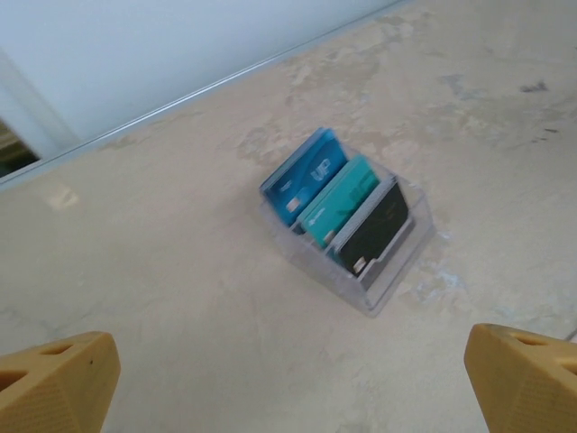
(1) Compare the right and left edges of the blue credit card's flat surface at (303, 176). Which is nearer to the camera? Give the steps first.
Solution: Normal (right, down, forward): [0.55, 0.07, -0.83]
Result: the left edge
